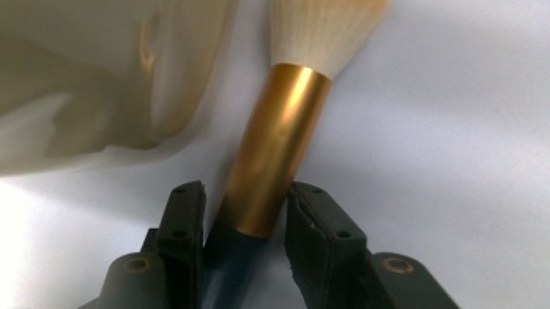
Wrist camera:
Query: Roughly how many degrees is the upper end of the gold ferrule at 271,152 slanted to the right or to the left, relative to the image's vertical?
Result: 23 degrees right.
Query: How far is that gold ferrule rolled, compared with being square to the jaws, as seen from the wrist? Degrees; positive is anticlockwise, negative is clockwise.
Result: -20
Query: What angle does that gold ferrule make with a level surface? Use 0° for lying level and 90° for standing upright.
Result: 6 degrees.
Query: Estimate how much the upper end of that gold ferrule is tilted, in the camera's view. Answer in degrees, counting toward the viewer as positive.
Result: 4
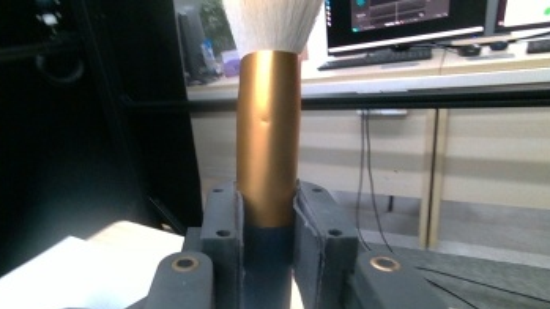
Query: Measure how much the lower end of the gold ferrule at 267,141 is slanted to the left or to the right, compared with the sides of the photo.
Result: 2 degrees left.
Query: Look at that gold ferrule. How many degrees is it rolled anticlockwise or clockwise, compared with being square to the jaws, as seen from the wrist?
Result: 1 degree clockwise.
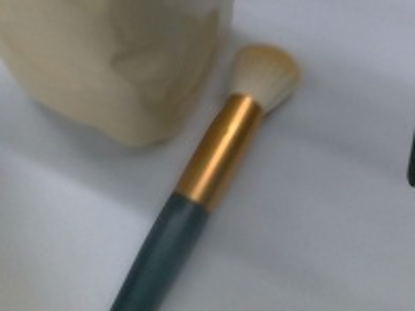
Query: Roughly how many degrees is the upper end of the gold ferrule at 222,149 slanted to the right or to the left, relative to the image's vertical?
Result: 29 degrees right.
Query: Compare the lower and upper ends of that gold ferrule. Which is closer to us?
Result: Lower.
